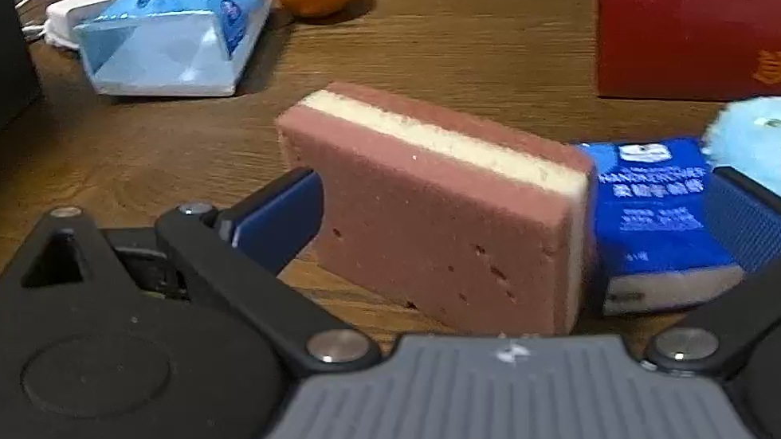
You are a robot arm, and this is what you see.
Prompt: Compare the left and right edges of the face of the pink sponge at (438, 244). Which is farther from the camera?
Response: The left edge

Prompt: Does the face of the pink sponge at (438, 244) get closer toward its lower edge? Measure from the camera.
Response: Nope

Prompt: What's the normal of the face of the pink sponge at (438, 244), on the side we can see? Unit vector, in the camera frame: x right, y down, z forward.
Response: x=-0.58, y=0.61, z=-0.53

